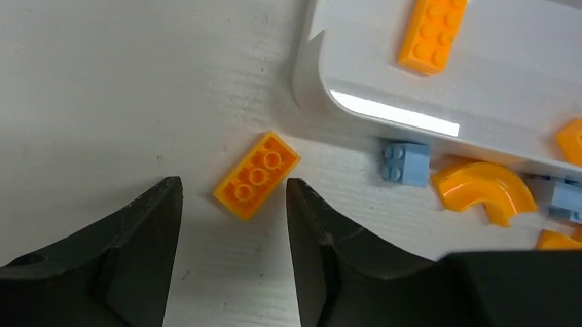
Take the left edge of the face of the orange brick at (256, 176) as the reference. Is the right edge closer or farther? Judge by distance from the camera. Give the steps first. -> Normal (right, down, forward): x=0.23, y=0.02, z=-0.97
Result: farther
